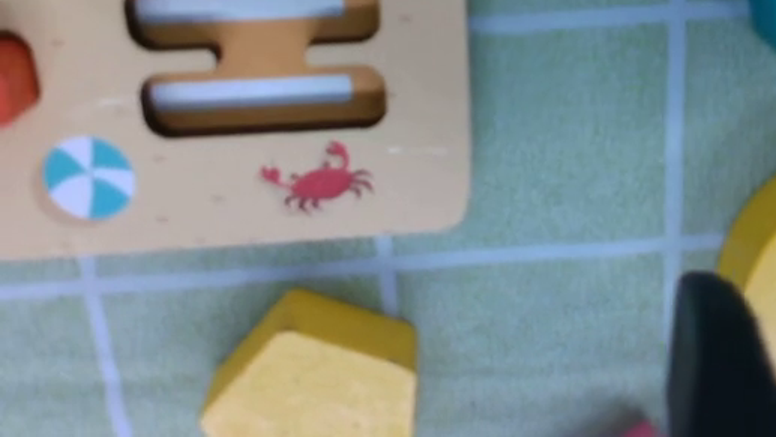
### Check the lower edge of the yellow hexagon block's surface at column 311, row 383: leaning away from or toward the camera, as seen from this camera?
Away from the camera.

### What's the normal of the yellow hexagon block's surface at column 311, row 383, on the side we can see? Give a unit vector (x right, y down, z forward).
(-0.03, 0.48, -0.87)

